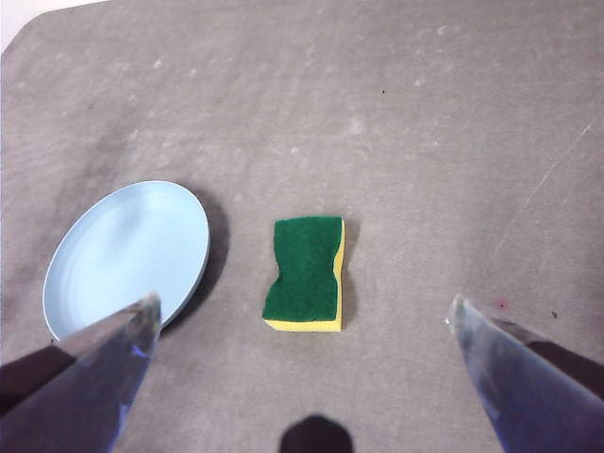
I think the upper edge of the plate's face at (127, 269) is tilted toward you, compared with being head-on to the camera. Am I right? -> nope
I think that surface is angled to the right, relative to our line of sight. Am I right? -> nope
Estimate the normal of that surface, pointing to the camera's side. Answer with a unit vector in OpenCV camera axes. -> (-0.31, -0.48, -0.82)
